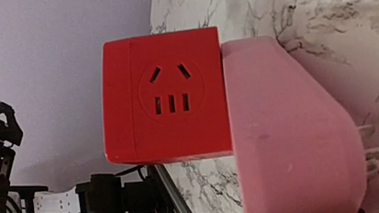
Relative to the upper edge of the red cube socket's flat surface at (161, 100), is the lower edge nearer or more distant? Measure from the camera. nearer
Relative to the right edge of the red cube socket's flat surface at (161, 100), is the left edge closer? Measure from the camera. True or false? false
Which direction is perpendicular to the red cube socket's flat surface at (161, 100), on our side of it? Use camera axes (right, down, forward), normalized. [-0.15, -0.20, -0.97]
